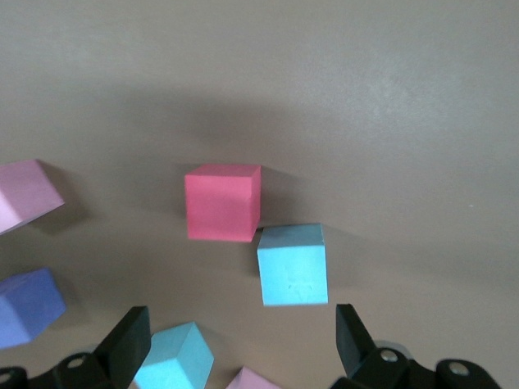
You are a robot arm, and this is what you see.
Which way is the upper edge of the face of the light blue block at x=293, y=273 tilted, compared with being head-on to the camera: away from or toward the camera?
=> Toward the camera
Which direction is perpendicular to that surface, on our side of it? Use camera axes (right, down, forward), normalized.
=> [-0.15, 0.26, -0.95]
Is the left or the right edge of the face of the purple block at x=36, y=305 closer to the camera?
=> The left edge
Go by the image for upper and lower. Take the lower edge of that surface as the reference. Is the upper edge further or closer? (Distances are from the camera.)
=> Further
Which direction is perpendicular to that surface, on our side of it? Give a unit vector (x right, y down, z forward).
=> [0.93, -0.29, -0.21]
